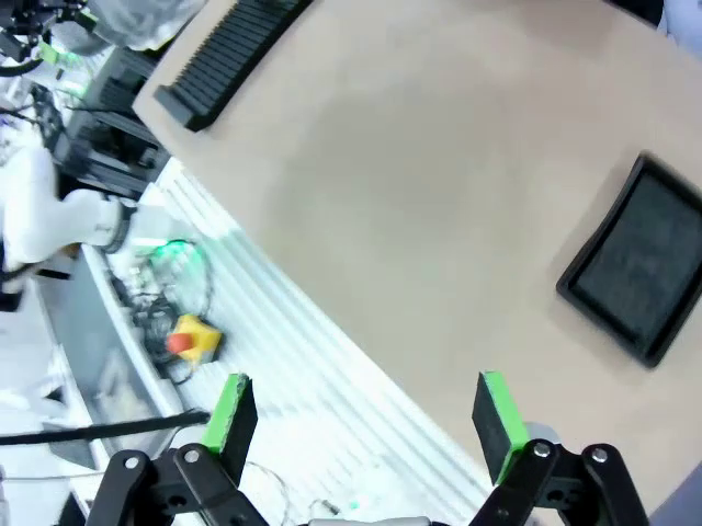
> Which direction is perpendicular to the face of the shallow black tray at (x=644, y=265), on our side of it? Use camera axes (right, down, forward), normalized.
(-0.42, -0.13, -0.90)
